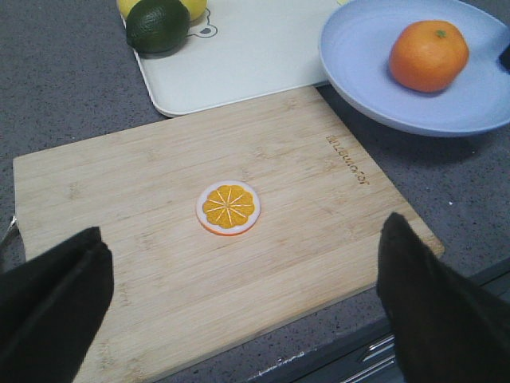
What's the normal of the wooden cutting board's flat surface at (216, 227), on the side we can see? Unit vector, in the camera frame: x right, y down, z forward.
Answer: (0.04, -0.60, -0.80)
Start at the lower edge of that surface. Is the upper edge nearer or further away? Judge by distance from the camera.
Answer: Further away.
